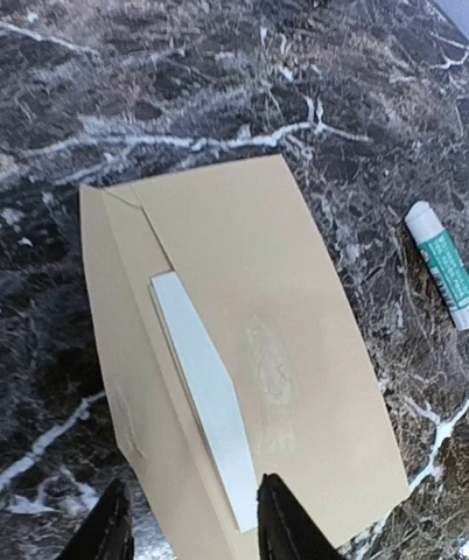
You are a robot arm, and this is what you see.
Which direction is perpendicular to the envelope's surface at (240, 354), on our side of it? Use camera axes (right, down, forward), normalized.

x=0.34, y=-0.27, z=-0.90

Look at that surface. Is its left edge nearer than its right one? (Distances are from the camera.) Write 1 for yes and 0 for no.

1

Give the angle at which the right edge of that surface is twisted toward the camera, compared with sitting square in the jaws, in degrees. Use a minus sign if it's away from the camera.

-14

